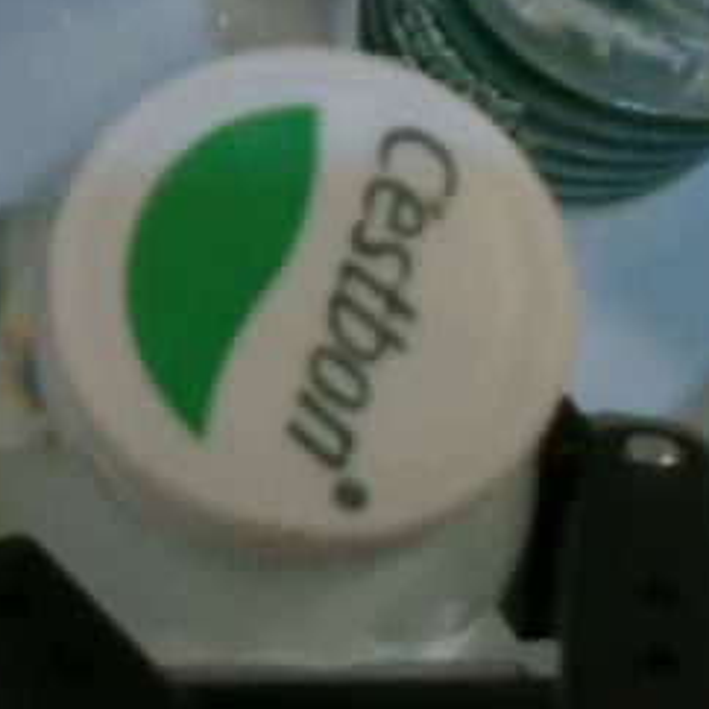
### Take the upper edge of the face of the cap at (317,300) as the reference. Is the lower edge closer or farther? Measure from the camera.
closer

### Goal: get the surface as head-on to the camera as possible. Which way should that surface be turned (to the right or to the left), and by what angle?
turn it to the left by 9 degrees

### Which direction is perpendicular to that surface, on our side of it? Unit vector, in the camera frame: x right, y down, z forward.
[0.16, -0.29, -0.94]

